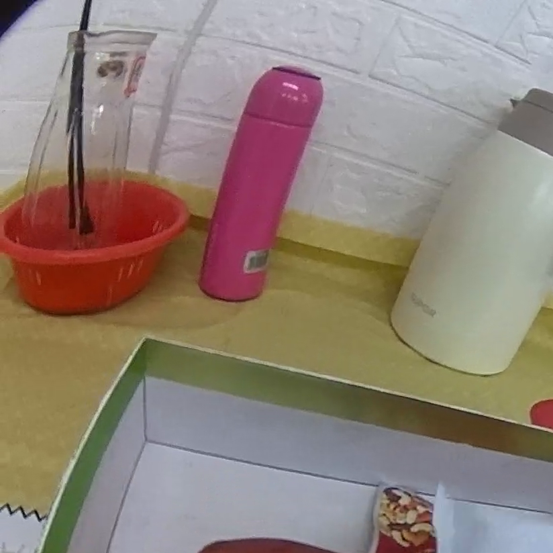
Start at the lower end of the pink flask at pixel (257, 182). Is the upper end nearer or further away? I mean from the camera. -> Nearer.
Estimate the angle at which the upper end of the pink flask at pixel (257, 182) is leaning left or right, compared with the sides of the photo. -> Right by 19 degrees.
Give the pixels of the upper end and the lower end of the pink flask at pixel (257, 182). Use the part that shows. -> (302, 69) and (225, 300)
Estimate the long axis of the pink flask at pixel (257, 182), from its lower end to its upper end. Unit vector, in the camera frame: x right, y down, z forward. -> (0.23, -0.90, -0.37)
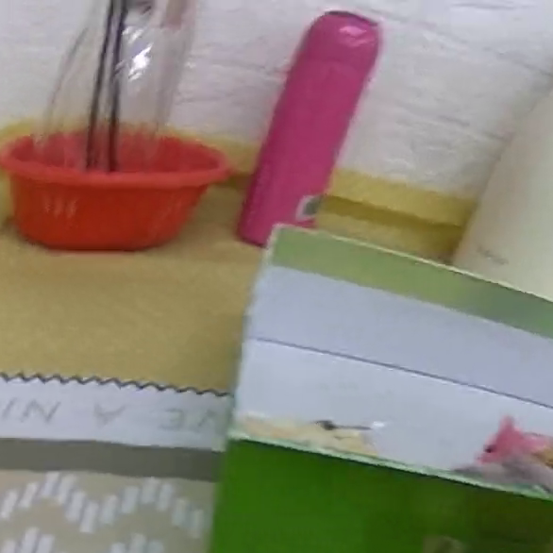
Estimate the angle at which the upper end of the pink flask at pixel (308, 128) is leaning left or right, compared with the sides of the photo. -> Right by 21 degrees.
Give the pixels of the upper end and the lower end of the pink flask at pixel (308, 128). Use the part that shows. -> (357, 14) and (268, 246)
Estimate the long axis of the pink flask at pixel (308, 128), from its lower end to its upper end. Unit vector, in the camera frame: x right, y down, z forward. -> (0.24, -0.93, -0.28)
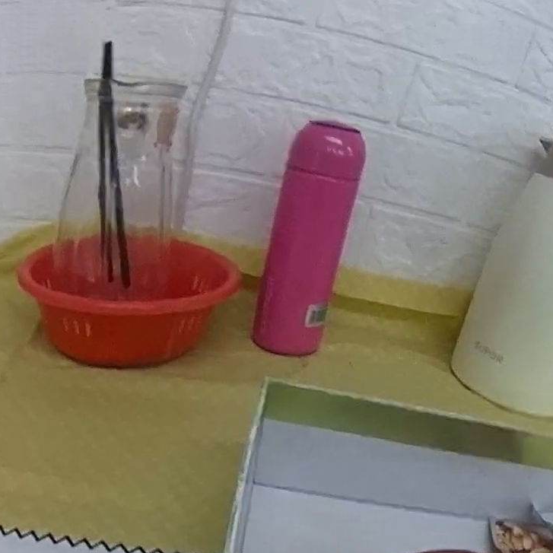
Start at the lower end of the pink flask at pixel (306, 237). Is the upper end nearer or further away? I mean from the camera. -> Nearer.
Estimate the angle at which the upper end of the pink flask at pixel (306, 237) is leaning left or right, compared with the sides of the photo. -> Right by 14 degrees.
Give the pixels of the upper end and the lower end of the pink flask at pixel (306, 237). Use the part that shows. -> (338, 123) and (279, 353)
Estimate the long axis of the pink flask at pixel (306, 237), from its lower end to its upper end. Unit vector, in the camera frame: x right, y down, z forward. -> (0.20, -0.94, -0.27)
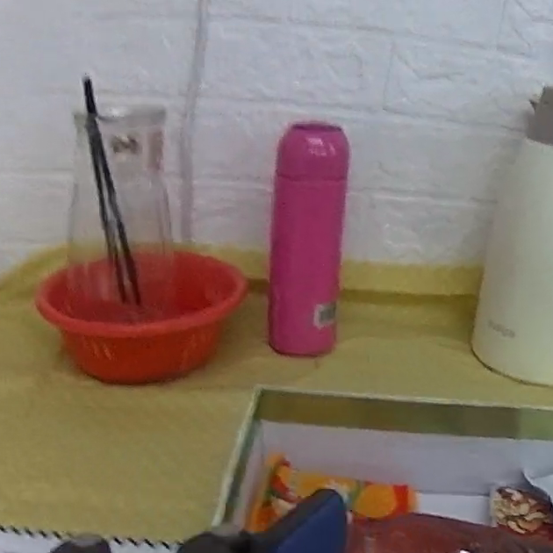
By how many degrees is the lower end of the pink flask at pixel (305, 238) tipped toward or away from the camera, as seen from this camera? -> Away from the camera by 15 degrees.
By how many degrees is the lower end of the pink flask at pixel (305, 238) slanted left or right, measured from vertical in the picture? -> Left by 3 degrees.
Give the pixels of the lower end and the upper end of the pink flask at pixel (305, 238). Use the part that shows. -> (301, 356) and (314, 121)
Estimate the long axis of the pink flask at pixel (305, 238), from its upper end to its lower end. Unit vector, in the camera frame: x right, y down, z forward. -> (-0.02, 0.95, 0.30)
